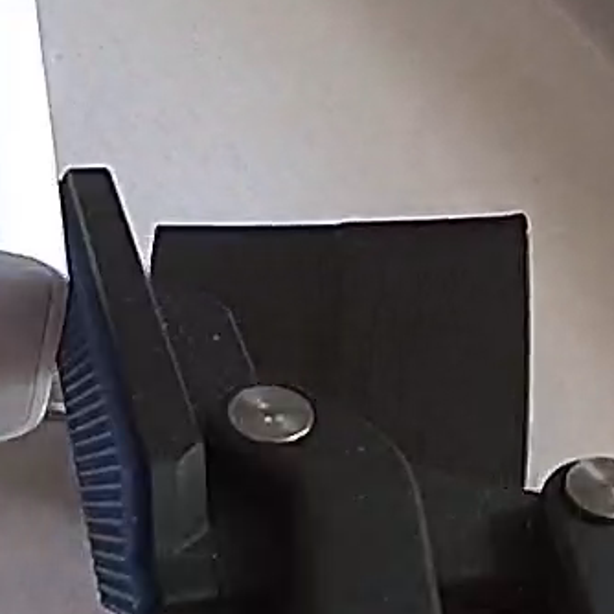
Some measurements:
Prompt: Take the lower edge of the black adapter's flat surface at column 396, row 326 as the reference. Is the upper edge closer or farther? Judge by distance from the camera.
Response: Farther.

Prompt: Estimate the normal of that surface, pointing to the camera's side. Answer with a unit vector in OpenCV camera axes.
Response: [0.01, -0.27, -0.96]

